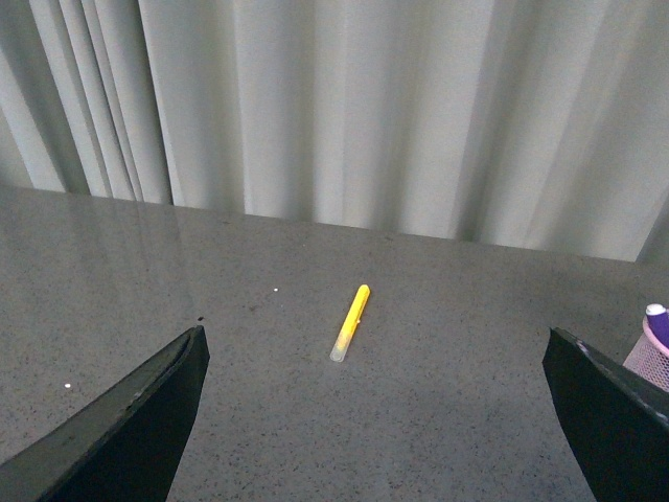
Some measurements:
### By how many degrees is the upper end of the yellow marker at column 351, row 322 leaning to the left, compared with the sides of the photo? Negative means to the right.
-23

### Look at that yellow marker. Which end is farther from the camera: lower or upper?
upper

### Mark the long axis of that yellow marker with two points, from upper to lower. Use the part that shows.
column 366, row 285 and column 335, row 361

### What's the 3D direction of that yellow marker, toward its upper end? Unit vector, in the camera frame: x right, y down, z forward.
[0.31, -0.53, 0.79]

